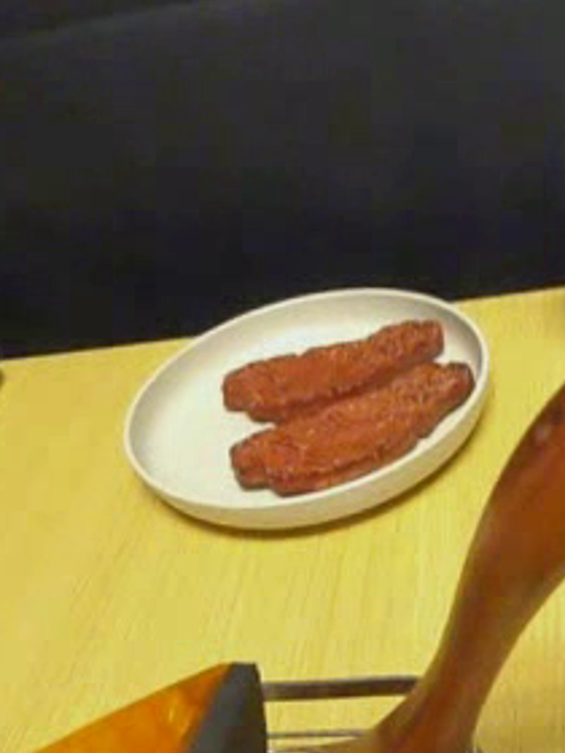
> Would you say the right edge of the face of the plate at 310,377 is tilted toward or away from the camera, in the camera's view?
toward
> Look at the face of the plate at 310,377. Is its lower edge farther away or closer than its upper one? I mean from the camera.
closer
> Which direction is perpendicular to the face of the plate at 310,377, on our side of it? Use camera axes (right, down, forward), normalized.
[-0.34, -0.79, -0.51]
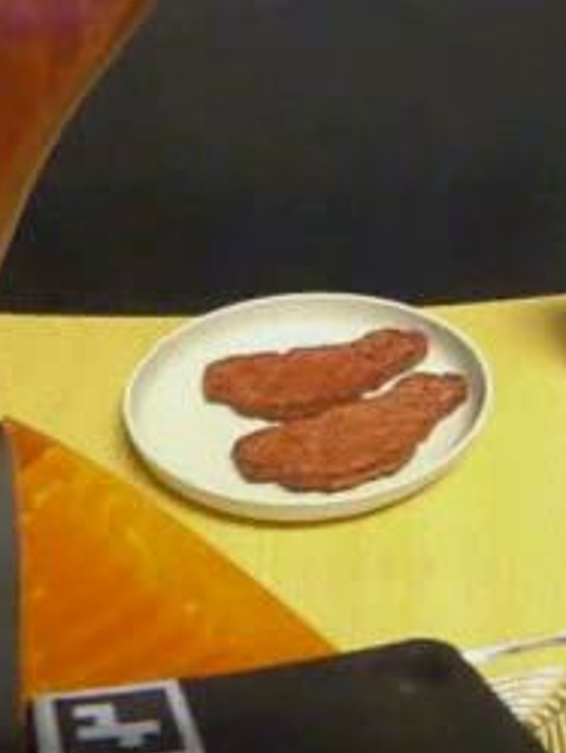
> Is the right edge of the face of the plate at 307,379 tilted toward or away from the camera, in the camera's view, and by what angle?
toward by 6°
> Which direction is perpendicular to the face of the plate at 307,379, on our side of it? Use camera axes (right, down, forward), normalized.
[-0.08, -0.76, -0.64]
